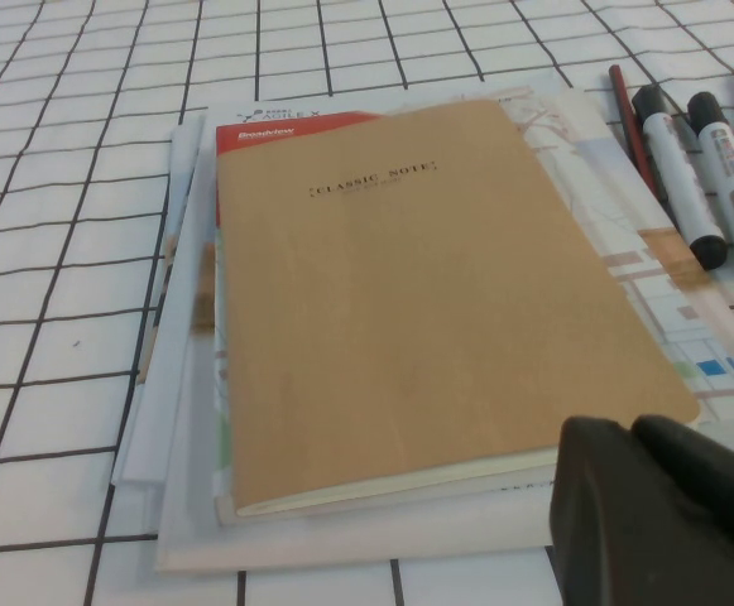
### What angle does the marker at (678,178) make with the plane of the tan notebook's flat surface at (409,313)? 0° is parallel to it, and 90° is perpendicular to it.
2 degrees

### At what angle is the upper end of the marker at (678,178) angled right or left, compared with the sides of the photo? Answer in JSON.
{"direction": "left", "degrees": 22}

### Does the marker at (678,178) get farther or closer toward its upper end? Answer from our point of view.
Farther

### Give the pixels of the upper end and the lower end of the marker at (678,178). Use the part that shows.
(641,87) and (715,268)

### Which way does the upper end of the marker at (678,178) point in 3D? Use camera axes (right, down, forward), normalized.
x=0.08, y=-0.66, z=0.75

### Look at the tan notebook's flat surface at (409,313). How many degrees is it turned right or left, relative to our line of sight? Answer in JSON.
{"direction": "left", "degrees": 5}

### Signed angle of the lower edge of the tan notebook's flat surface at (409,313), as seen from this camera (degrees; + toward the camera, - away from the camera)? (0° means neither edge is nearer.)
46

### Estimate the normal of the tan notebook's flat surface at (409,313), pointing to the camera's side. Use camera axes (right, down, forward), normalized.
x=-0.10, y=-0.73, z=-0.68

